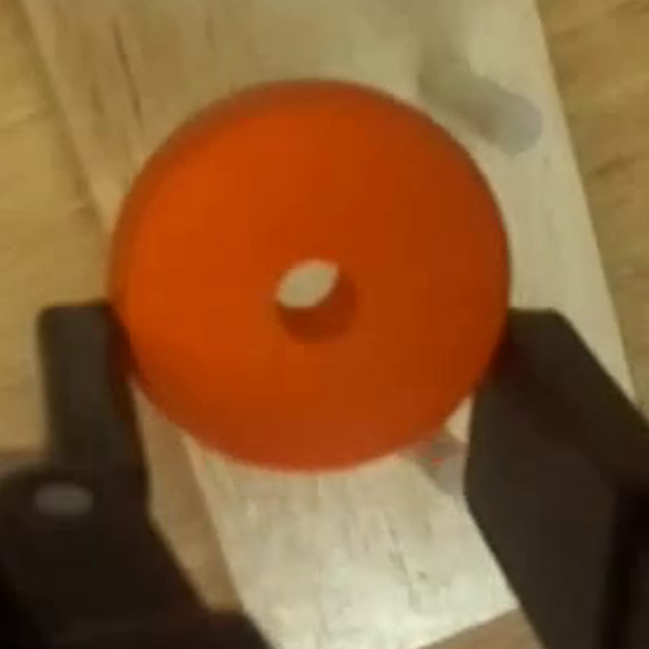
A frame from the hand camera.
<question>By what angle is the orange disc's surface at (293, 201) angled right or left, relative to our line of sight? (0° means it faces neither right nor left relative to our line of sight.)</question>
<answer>right by 7°</answer>
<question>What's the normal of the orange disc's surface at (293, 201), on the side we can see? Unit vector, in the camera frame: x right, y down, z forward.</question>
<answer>(0.13, 0.17, -0.98)</answer>
